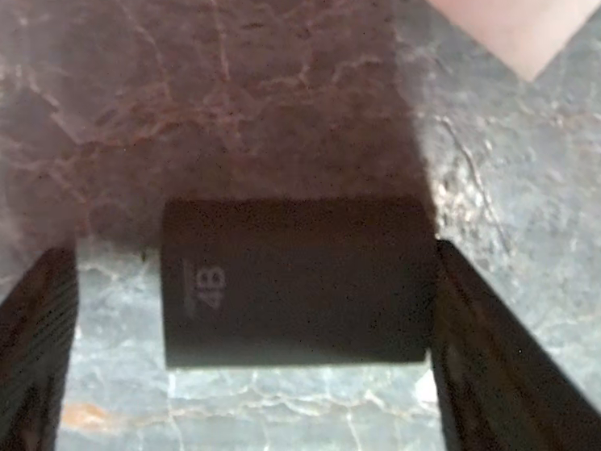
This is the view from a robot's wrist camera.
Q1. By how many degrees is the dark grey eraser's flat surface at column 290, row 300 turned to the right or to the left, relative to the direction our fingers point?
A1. 0°.

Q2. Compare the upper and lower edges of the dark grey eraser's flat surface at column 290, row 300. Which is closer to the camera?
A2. Upper.

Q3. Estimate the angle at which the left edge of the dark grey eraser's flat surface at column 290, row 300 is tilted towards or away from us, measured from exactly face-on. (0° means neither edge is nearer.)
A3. 5° towards.

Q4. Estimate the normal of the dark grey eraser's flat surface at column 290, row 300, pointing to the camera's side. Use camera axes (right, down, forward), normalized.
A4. x=0.09, y=0.60, z=-0.80

